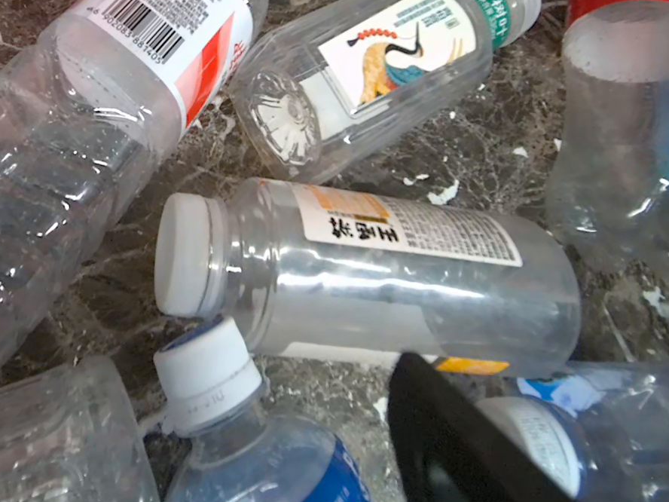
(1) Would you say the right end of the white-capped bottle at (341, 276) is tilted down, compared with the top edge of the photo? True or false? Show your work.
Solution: Ends: right (581, 315); left (156, 246)
Result: true
